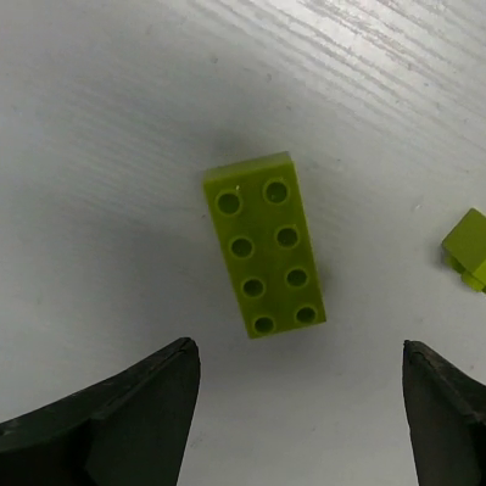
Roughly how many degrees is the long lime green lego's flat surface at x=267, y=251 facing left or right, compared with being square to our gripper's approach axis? 8° right
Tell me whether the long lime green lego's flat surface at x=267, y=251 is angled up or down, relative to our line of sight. down
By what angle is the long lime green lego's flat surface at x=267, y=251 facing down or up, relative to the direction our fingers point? 23° up
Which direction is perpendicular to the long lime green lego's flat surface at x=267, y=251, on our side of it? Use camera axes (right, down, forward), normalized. [-0.01, 0.35, -0.94]
